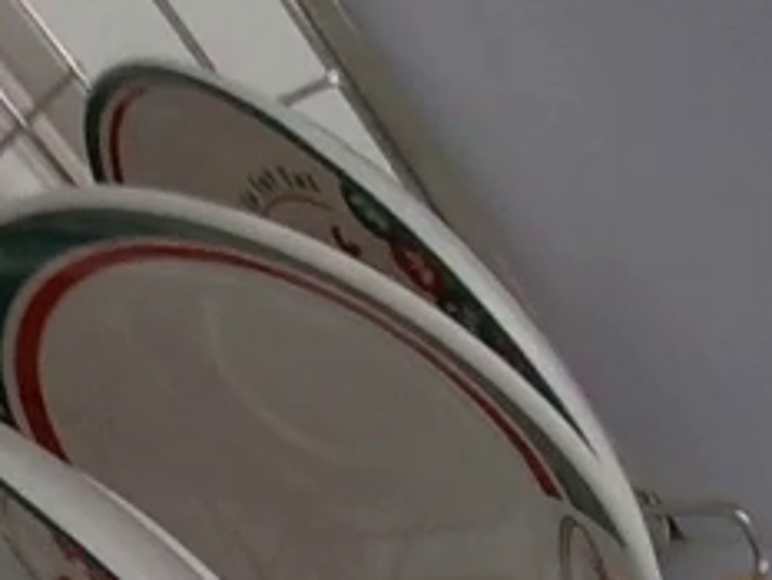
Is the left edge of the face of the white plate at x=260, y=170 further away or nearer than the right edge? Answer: further away
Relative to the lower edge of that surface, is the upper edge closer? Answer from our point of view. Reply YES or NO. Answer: YES
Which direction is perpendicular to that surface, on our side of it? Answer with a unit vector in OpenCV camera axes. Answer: (-0.70, 0.60, -0.39)
